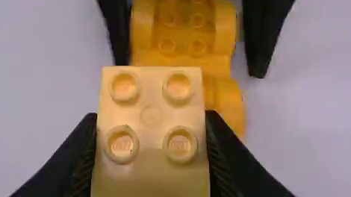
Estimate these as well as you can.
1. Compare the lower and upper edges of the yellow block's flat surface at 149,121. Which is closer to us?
lower
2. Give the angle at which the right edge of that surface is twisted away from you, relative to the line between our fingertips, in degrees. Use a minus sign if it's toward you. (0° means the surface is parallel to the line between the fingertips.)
2
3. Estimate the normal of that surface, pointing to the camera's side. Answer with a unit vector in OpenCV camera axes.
[0.08, -0.24, -0.97]
